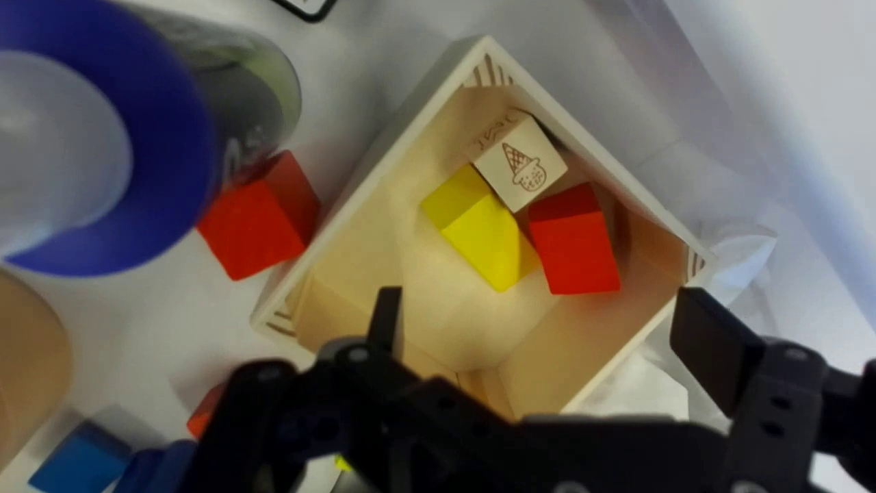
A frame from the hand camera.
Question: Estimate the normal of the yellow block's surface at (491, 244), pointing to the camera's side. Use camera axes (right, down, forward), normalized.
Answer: [0.17, 0.42, -0.89]

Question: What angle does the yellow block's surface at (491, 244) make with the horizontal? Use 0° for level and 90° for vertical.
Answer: 6°

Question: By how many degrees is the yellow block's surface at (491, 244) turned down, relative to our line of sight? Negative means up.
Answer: 26

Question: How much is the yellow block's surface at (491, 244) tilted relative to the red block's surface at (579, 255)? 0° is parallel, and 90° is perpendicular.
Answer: 16°

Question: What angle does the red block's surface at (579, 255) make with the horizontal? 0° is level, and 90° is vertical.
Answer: 16°

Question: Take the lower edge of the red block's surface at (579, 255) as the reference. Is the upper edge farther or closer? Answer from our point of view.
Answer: Closer

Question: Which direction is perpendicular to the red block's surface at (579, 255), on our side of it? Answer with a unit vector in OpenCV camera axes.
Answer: [-0.11, 0.46, -0.88]

